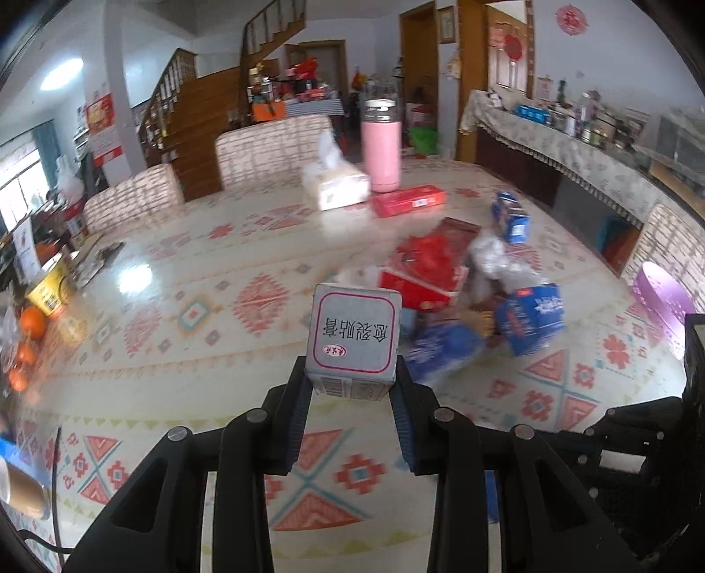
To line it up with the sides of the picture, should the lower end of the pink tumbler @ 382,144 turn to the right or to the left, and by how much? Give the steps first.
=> Ends: lower 382,192; upper 380,98
Result: turn it left by 1°
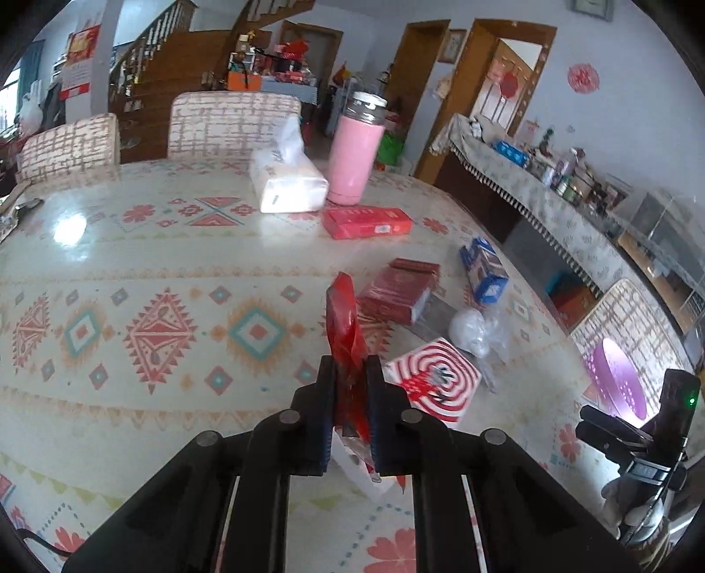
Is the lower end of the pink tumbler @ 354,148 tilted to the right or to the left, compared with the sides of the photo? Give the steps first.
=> Ends: lower 342,205; upper 367,92
Result: left
